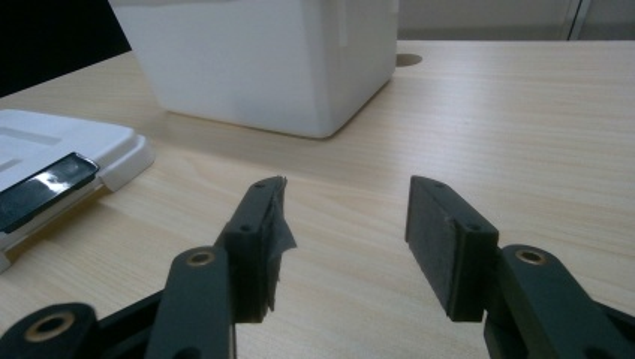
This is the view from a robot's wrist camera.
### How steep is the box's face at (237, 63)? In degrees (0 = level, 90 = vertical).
87°.

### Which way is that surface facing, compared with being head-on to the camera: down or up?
Down.

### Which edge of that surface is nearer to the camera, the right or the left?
Right.

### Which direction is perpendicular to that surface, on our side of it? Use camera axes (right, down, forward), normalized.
(-0.49, 0.61, -0.62)

